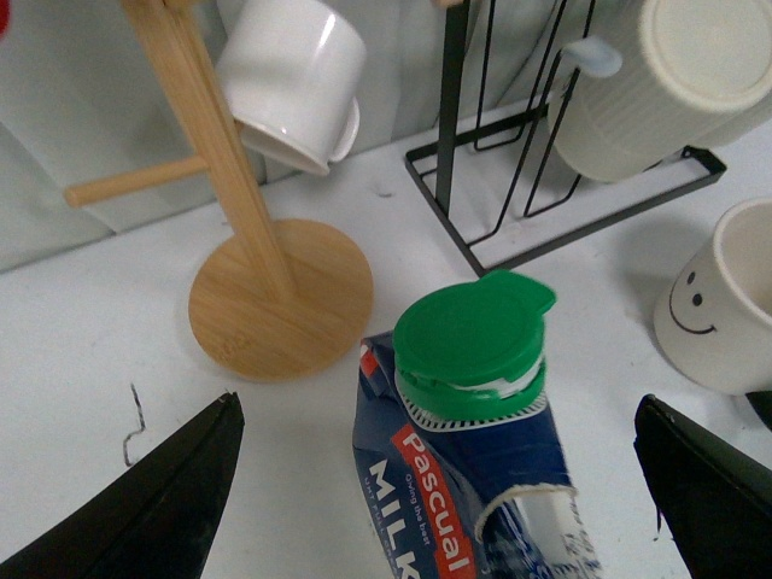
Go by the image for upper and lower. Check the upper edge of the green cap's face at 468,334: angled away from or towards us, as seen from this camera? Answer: Away
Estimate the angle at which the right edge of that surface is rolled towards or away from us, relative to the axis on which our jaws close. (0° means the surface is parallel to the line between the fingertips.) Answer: 17 degrees towards
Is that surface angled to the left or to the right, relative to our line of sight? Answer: Left
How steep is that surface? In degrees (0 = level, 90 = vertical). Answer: 25 degrees
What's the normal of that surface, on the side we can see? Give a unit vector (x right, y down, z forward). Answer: [-0.28, -0.75, -0.61]
